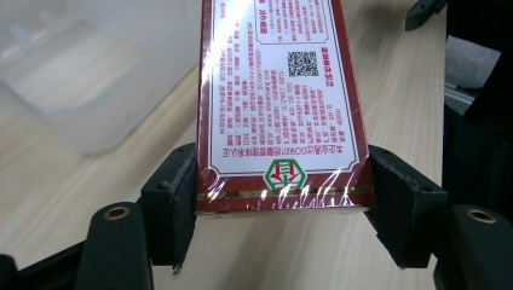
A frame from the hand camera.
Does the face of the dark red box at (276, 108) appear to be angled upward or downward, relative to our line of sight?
up

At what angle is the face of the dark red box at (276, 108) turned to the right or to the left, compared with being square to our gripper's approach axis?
right by 1 degree

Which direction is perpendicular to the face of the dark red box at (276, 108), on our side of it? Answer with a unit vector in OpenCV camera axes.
(0.02, -0.31, -0.95)

